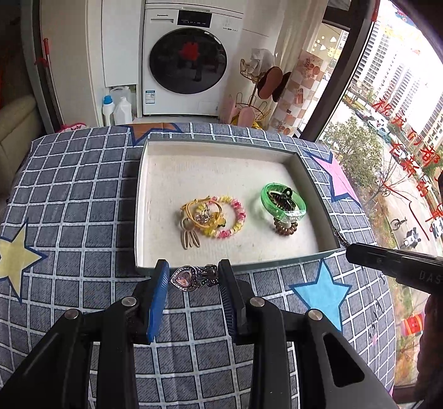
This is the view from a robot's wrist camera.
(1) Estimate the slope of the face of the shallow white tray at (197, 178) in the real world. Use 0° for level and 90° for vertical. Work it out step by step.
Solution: Normal (right, down, forward): x=0.24, y=-0.56, z=-0.79
Up: x=0.24, y=-0.56, z=-0.80
Result: 0°
